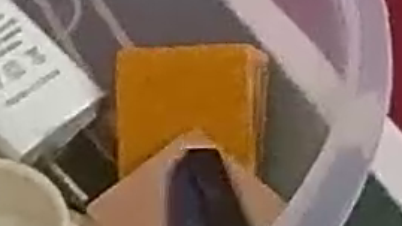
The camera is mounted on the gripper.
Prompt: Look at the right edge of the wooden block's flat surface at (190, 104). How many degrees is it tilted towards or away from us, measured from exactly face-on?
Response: 8 degrees towards us

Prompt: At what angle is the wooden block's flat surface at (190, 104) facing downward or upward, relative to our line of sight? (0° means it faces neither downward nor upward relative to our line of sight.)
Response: 6 degrees upward

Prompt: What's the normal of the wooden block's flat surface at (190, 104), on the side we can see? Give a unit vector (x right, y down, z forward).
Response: x=-0.12, y=-0.10, z=-0.99

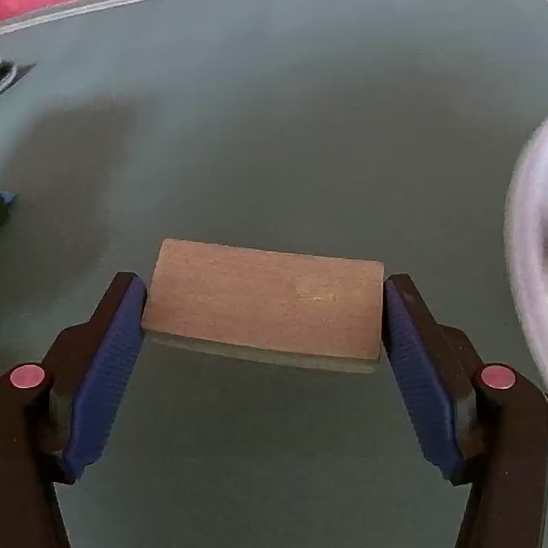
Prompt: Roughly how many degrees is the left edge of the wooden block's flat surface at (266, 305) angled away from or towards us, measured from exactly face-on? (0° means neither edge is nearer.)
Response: 4 degrees away from us

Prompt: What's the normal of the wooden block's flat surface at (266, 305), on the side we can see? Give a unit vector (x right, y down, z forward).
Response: x=-0.05, y=-0.35, z=-0.94

